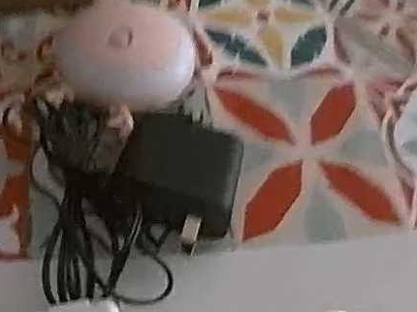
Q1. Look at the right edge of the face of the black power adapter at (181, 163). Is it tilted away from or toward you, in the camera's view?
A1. away from me

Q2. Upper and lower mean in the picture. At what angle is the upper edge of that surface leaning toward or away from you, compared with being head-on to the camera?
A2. away from me by 37°

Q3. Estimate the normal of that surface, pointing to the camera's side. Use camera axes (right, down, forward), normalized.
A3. (0.15, -0.60, -0.78)

